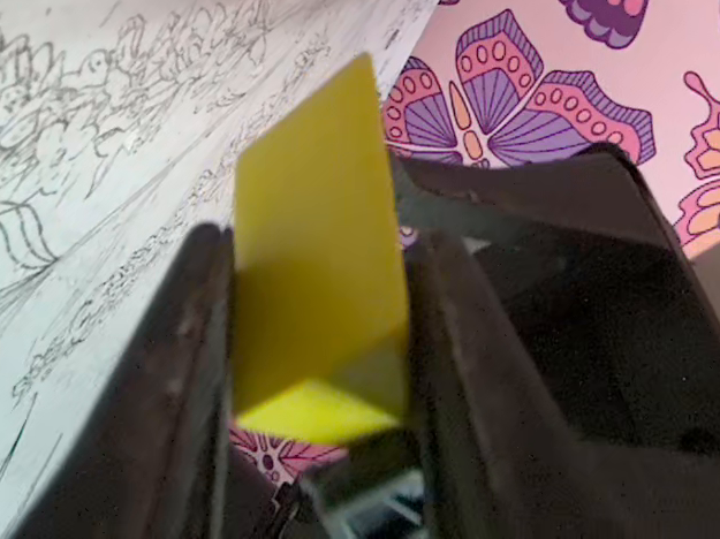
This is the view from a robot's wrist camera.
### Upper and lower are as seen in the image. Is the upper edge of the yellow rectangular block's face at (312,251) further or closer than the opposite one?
further

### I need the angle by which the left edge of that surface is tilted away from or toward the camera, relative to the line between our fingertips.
35 deg away from the camera

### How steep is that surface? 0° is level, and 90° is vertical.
55 deg

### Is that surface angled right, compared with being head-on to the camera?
no

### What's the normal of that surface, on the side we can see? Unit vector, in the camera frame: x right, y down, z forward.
(-0.55, -0.24, -0.80)

